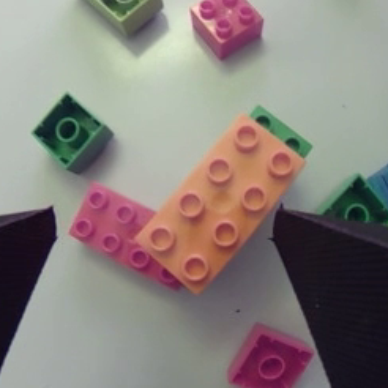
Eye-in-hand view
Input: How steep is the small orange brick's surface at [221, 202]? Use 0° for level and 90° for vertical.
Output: 3°
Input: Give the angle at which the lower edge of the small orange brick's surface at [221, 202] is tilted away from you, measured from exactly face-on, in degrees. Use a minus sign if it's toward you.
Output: -3
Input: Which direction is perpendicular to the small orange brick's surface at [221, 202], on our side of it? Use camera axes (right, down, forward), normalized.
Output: (-0.03, -0.07, -1.00)
